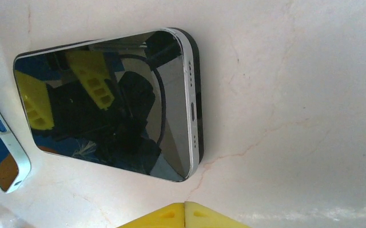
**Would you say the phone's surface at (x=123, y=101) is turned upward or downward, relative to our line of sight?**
down

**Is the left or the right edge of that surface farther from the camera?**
the left edge

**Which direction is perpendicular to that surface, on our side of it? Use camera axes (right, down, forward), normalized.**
x=-0.49, y=0.22, z=-0.85

